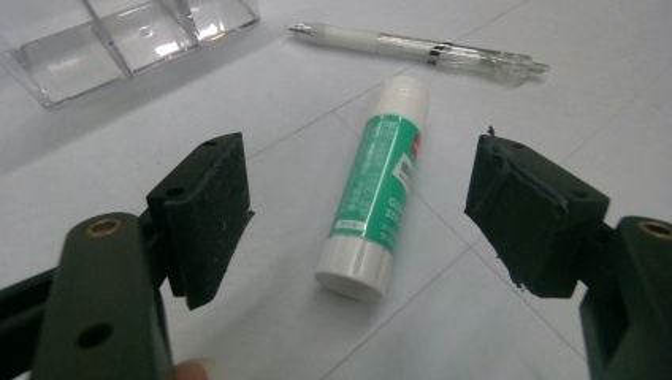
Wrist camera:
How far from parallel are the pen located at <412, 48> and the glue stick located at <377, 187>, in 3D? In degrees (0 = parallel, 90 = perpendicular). 84 degrees
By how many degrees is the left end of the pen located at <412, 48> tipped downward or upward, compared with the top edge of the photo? 10 degrees up
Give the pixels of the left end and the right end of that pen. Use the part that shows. <289, 27> and <546, 71>
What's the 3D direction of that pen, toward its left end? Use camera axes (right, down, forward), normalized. [-0.98, -0.18, 0.03]
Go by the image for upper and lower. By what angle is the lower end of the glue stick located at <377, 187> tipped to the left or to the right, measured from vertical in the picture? 15 degrees left
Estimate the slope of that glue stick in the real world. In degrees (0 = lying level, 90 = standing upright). 3 degrees
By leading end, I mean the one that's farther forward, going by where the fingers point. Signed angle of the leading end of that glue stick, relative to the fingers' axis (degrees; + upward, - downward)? 45
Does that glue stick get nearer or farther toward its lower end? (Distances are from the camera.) nearer
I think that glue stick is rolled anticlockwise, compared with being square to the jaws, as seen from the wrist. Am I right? no
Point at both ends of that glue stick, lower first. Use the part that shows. <348, 295> and <407, 76>
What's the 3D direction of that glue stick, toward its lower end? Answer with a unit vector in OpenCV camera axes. [-0.28, 0.85, -0.44]
